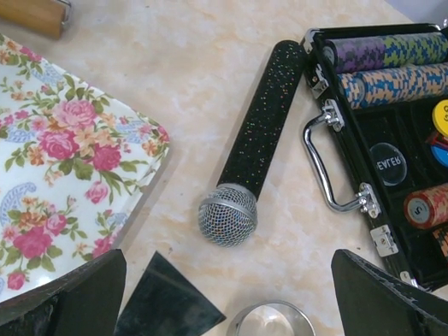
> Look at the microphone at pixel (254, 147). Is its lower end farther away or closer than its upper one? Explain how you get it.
Ends: lower (217, 244); upper (294, 41)
Axis, upper to lower (right, down, forward): x=-0.33, y=0.78, z=-0.54
Result: closer
